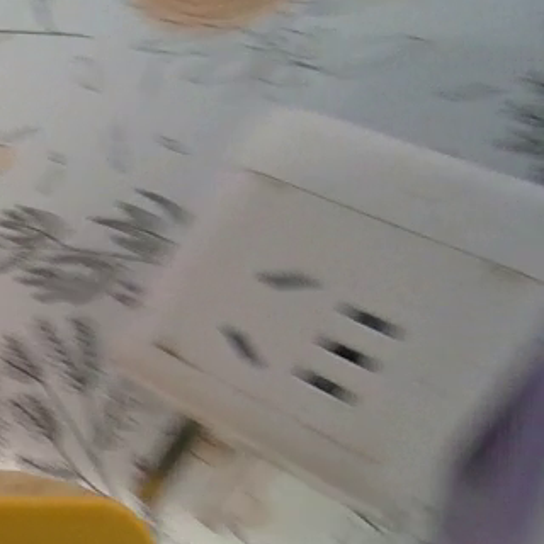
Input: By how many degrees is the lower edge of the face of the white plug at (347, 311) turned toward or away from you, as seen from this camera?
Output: toward by 10°
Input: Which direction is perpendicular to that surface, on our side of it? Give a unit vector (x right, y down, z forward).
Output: [0.04, -0.23, -0.97]
